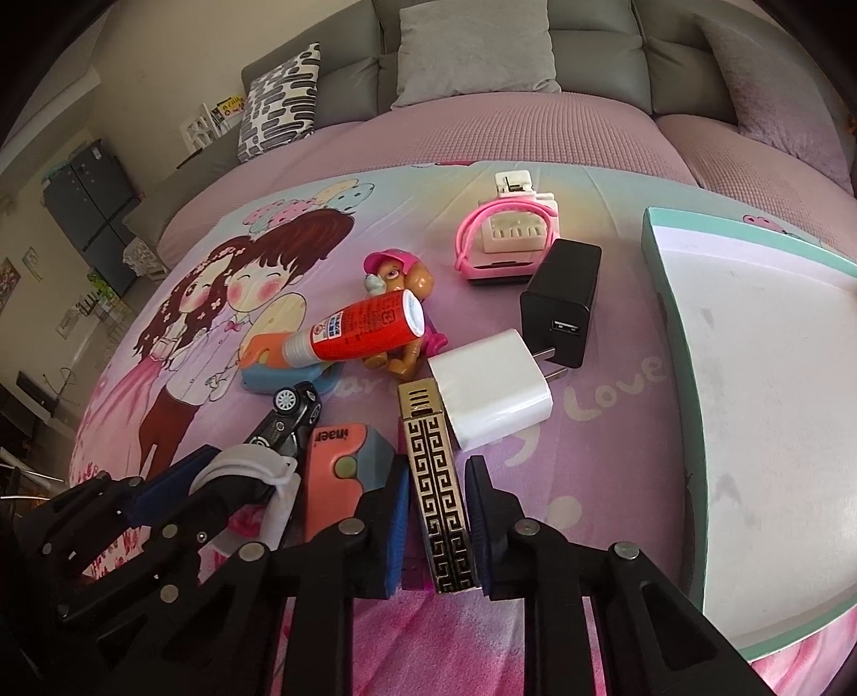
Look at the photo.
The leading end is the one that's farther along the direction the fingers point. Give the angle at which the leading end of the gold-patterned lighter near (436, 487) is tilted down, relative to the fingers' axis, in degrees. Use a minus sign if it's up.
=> -45
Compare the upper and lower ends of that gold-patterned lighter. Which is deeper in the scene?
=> upper
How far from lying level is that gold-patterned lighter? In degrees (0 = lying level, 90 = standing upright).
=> 5°
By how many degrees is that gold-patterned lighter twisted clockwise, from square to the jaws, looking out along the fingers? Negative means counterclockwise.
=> -15
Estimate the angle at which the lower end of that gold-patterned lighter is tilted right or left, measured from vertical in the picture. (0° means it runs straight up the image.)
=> right by 11°
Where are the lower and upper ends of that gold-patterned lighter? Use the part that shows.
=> (458, 591) and (416, 380)
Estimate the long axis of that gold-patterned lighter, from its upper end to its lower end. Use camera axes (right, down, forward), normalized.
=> (0.18, 0.80, -0.57)
